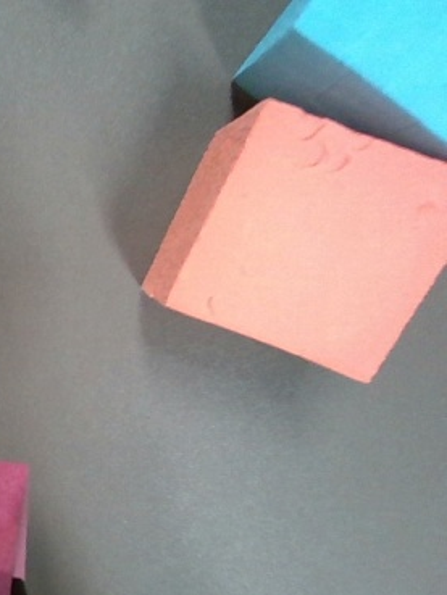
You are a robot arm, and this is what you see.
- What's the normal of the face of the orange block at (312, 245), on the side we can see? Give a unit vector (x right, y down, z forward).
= [0.26, 0.10, -0.96]
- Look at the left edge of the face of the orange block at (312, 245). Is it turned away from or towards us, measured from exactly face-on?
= Towards
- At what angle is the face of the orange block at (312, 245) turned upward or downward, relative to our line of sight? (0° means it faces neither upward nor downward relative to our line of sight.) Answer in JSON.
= {"direction": "down", "degrees": 2}
